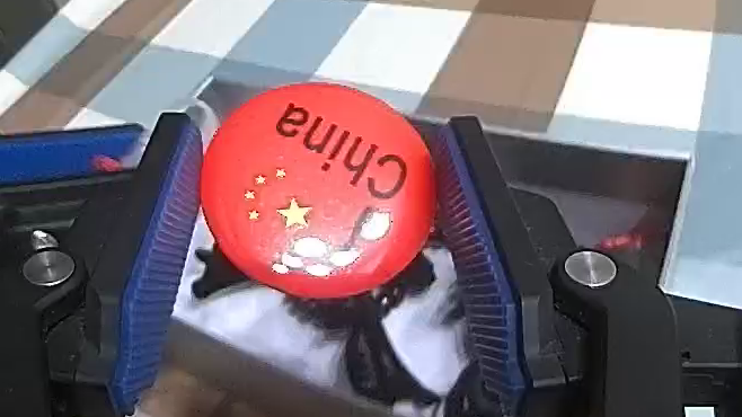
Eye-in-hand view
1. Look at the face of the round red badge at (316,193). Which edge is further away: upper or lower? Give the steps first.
Normal (right, down, forward): x=0.12, y=-0.34, z=-0.93
Result: upper
